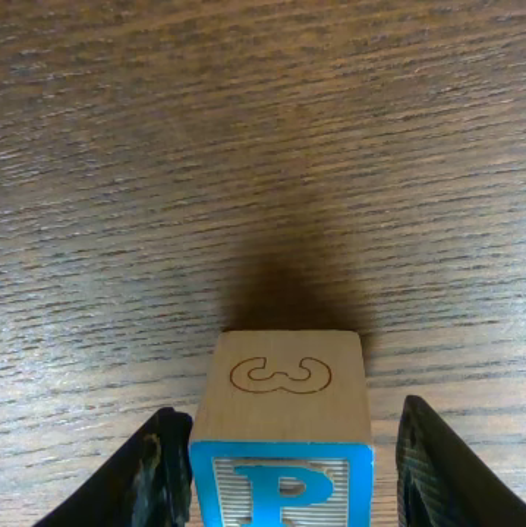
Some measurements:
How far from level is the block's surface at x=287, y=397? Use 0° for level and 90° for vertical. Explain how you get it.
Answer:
Normal (right, down, forward): x=-0.06, y=-0.86, z=-0.51
Up: x=-0.10, y=0.46, z=-0.89
Result: 86°
